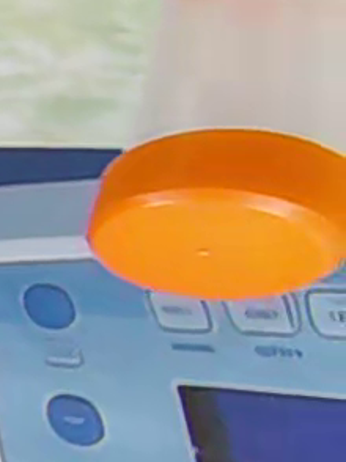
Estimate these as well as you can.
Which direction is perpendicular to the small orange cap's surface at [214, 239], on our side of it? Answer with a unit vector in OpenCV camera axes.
x=-0.30, y=0.77, z=-0.57
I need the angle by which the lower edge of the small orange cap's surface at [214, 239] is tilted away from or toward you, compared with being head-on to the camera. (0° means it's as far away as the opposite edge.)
53° away
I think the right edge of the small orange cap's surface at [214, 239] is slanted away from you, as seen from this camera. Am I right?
No
